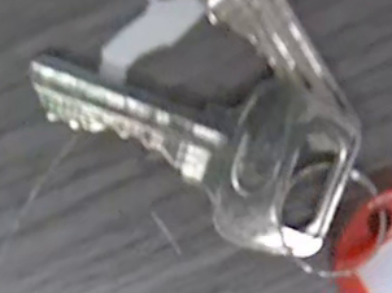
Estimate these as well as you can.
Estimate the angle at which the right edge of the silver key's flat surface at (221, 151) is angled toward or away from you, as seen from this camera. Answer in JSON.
{"direction": "none", "degrees": 0}

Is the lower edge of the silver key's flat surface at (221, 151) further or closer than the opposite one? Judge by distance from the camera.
further

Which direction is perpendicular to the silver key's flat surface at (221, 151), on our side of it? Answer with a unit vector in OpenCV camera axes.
(-0.02, 0.17, -0.99)

